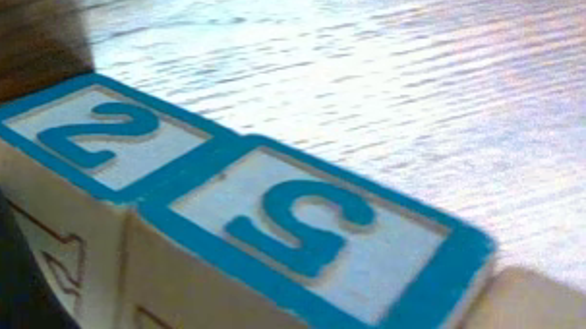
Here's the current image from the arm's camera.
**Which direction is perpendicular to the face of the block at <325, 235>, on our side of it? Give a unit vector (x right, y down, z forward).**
x=0.19, y=-0.86, z=-0.48

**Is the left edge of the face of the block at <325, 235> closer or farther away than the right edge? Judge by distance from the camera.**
Closer

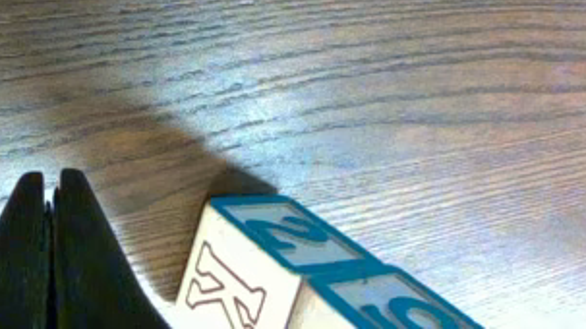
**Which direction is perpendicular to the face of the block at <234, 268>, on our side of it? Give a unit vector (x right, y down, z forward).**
x=-0.69, y=-0.05, z=-0.72

